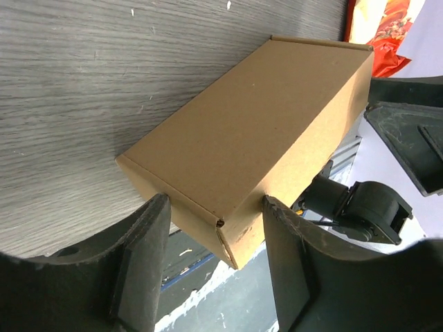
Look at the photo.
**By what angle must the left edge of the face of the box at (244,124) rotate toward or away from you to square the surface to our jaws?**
turn it toward me by 12 degrees

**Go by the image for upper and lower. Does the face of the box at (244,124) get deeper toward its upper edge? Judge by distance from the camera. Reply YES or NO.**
YES

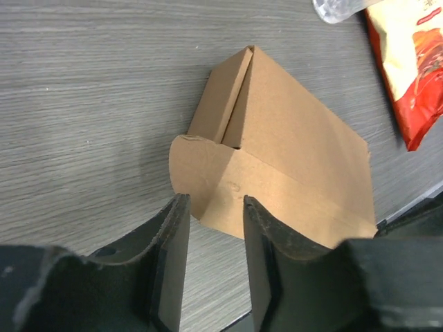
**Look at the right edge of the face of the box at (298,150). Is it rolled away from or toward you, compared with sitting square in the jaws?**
away from me

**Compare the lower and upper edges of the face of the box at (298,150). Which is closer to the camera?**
the lower edge

